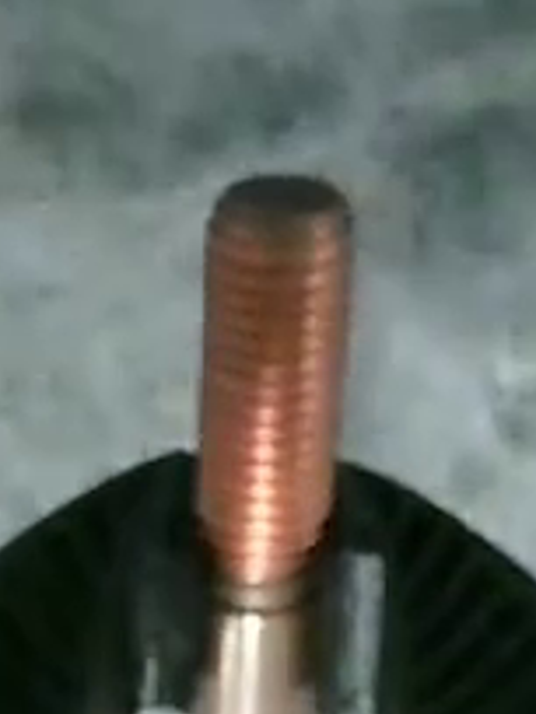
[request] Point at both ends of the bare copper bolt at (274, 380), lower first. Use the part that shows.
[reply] (253, 591) and (293, 175)
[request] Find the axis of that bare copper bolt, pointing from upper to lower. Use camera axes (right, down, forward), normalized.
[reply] (-0.08, 0.91, 0.41)
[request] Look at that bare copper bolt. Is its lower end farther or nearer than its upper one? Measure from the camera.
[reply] farther
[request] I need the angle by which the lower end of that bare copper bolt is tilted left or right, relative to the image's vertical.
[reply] left by 5°
